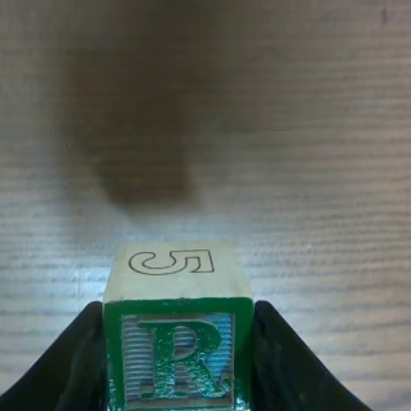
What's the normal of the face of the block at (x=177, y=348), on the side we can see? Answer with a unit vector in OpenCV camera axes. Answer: [0.08, 0.27, -0.96]
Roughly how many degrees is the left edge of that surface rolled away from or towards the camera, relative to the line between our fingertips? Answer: 0°
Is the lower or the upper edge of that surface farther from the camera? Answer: the lower edge
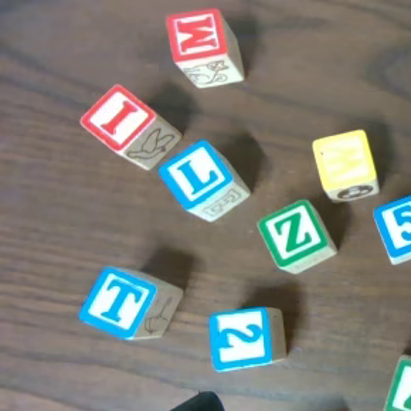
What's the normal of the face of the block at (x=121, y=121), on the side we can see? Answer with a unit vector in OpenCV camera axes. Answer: [-0.37, -0.24, -0.90]
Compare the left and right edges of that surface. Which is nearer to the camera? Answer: the right edge
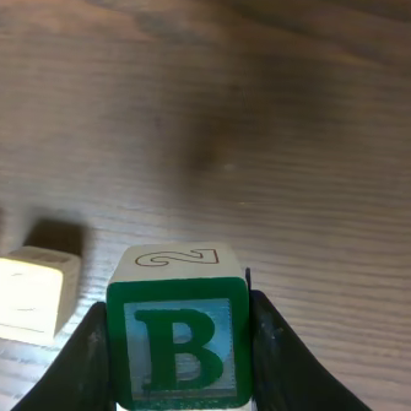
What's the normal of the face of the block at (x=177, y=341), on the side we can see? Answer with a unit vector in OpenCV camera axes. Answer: [0.04, 0.13, -0.99]
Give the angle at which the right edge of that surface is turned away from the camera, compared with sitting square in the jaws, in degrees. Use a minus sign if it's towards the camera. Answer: -3
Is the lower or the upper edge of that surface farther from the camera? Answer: the lower edge
